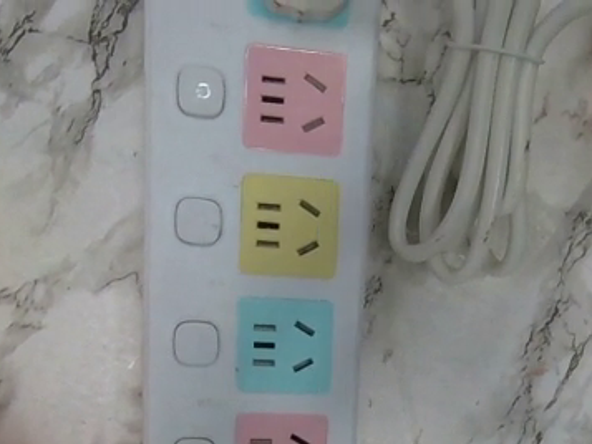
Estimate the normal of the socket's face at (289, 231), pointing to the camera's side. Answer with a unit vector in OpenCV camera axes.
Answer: [0.10, -0.09, -0.99]
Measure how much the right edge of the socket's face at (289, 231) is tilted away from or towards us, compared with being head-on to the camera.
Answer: 5° away
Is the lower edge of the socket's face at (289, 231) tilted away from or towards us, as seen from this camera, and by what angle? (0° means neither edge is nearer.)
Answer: 4° towards
